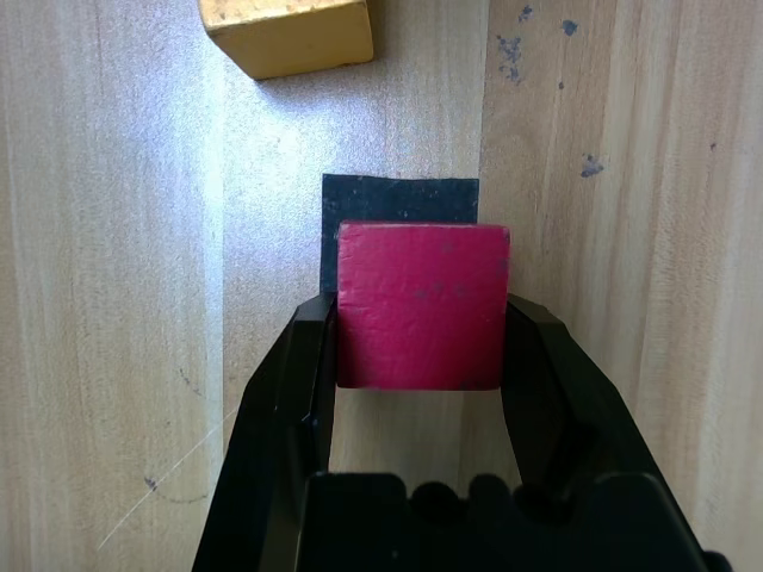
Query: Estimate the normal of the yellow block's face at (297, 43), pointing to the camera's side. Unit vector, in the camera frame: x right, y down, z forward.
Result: x=0.14, y=0.99, z=0.07
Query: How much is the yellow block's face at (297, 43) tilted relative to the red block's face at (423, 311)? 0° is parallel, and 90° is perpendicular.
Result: 88 deg
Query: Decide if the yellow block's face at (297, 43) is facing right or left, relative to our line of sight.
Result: right
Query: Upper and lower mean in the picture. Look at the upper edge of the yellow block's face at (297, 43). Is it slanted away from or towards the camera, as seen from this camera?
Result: towards
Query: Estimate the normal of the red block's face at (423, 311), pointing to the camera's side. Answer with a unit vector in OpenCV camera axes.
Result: x=0.01, y=0.10, z=-0.99
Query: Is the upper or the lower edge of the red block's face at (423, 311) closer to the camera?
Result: upper
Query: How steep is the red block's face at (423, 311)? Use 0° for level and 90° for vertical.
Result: 1 deg
